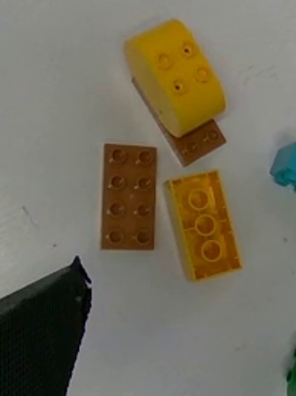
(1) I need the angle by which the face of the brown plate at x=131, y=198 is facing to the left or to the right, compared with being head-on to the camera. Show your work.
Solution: Normal (right, down, forward): [0.20, -0.10, -0.97]
Result: Right by 10°.
